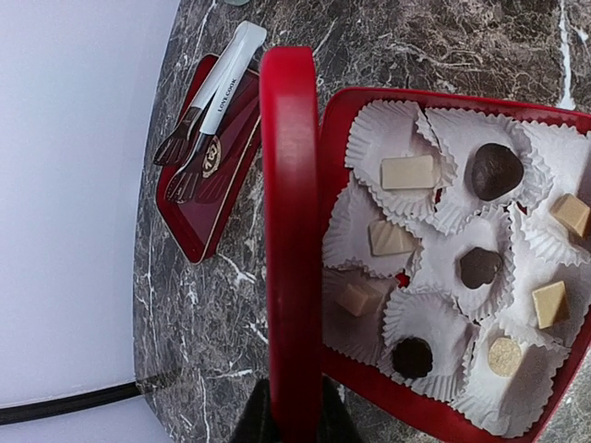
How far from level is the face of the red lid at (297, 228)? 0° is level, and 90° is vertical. 46°
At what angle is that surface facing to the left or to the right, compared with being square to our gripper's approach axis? 4° to the right
